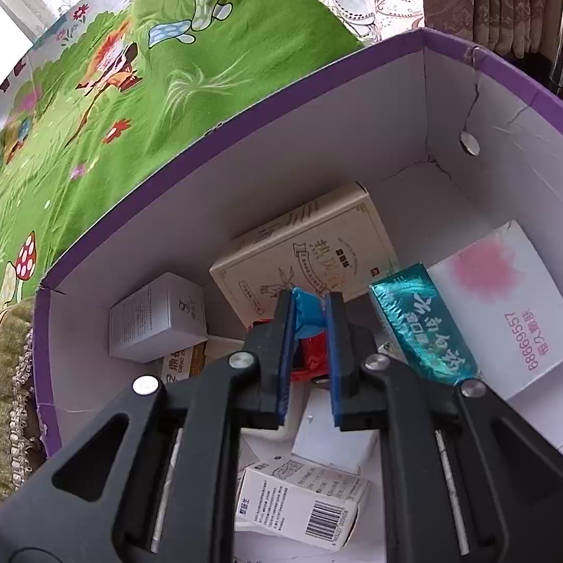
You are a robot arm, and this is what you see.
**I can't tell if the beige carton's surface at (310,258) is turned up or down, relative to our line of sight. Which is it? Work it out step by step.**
Normal (right, down, forward): x=-0.16, y=0.37, z=-0.92
Result: down

